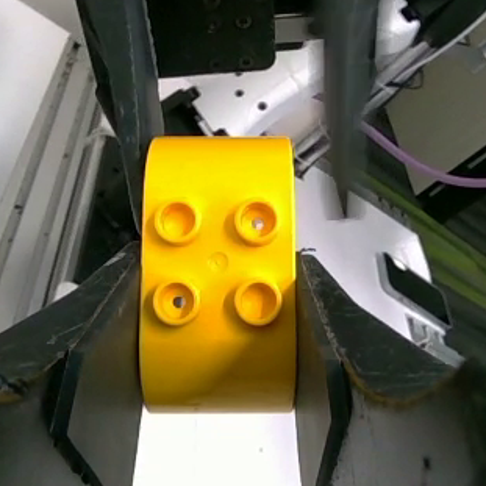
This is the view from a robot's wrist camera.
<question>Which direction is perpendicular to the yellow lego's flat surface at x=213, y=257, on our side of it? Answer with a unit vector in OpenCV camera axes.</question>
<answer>[-0.05, -0.18, -0.98]</answer>
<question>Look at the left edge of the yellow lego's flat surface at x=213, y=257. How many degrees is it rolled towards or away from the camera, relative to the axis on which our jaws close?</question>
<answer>3° away from the camera</answer>
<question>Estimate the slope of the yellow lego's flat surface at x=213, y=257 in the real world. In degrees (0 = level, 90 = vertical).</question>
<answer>52°</answer>
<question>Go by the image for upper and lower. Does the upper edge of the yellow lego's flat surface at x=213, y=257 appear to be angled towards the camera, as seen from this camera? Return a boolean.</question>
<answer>False</answer>
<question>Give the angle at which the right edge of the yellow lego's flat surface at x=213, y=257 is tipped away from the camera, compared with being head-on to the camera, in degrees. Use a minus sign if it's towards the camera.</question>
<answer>-6</answer>
